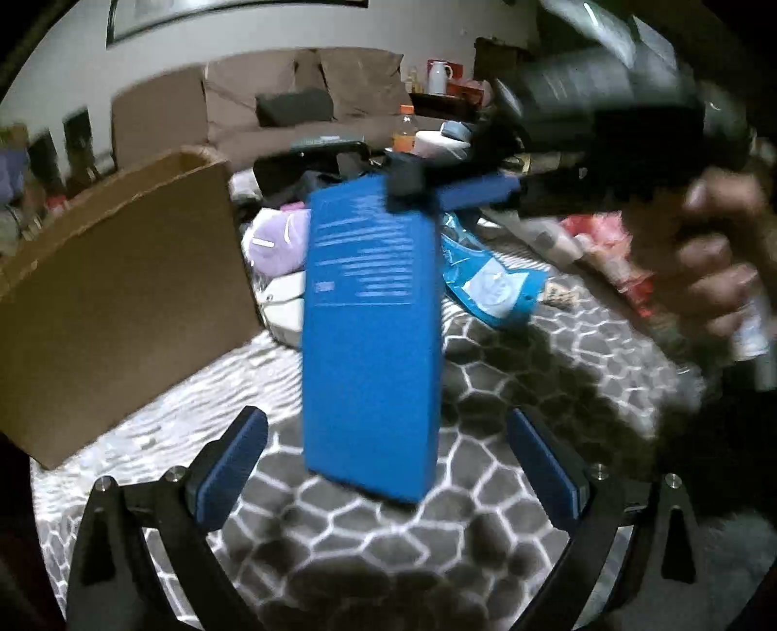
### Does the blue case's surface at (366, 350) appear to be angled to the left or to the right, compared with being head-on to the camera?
Left.

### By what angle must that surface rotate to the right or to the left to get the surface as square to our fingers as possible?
Turn it 27 degrees right.

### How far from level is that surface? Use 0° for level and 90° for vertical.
50 degrees.

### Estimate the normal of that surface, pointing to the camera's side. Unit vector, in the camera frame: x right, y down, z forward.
x=-0.43, y=-0.05, z=-0.90

